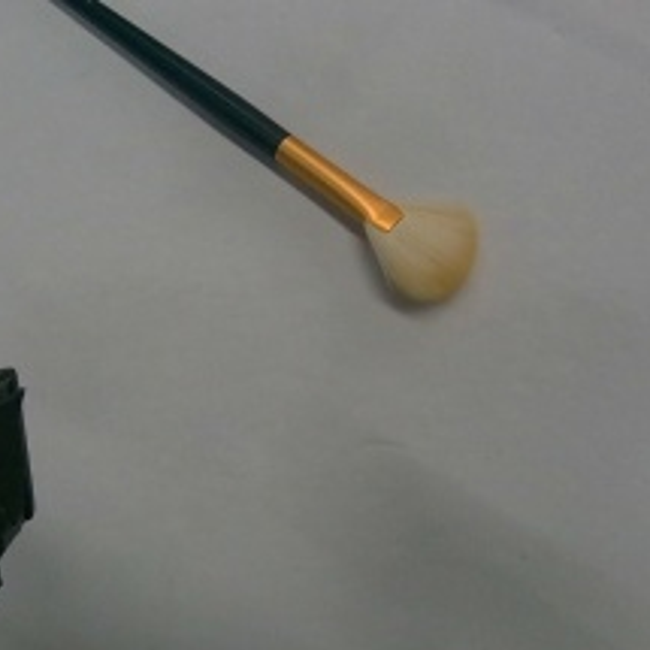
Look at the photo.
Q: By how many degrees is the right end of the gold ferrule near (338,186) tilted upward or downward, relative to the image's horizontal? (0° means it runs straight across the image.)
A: 34° downward.
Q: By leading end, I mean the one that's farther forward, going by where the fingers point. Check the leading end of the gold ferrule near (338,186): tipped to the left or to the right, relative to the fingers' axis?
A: To the left.
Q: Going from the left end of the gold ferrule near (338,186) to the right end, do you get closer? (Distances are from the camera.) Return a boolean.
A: True
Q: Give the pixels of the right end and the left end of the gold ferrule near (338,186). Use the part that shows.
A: (396,225) and (279,146)
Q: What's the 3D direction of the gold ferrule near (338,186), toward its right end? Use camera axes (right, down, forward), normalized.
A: [0.79, 0.58, -0.20]
